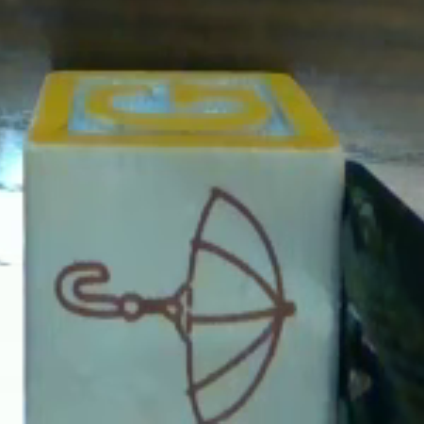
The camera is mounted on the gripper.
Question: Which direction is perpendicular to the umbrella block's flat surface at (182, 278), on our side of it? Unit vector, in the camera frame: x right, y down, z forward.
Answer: x=0.14, y=0.29, z=-0.95

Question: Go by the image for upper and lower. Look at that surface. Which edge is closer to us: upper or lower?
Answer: upper

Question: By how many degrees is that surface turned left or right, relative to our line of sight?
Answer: 7° right

